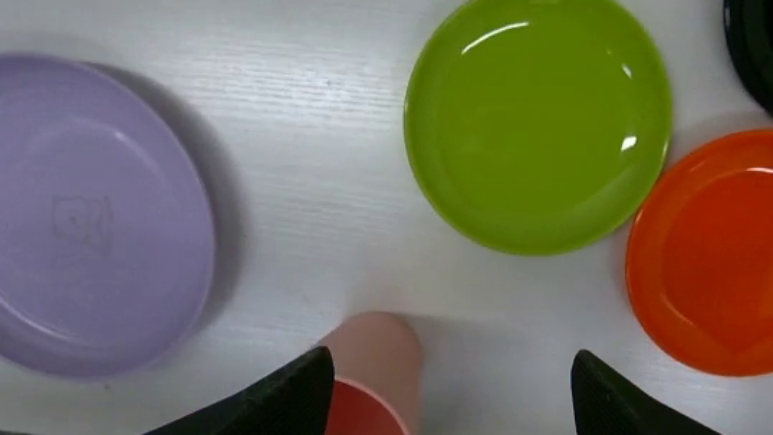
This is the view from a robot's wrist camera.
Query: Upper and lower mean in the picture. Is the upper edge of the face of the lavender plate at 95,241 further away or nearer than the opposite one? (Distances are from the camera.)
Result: Nearer.
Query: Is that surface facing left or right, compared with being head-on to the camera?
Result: Left.
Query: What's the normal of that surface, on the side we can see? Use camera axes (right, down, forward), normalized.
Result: (-0.17, 0.15, -0.97)
